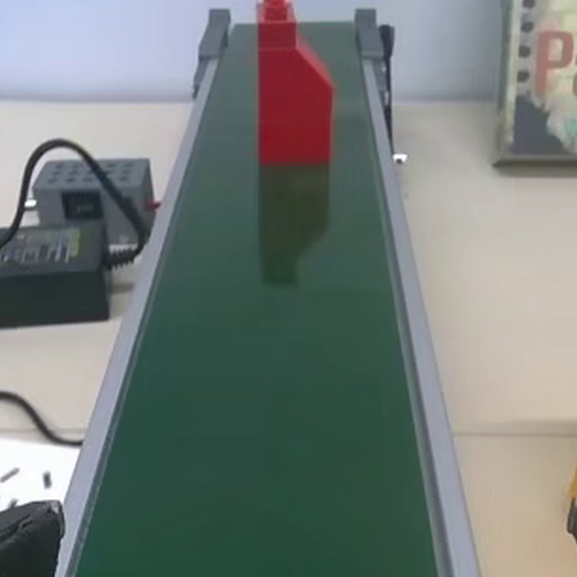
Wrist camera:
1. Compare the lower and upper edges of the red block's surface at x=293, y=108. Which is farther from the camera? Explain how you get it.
Normal (right, down, forward): [-0.01, 0.49, -0.87]
Result: lower
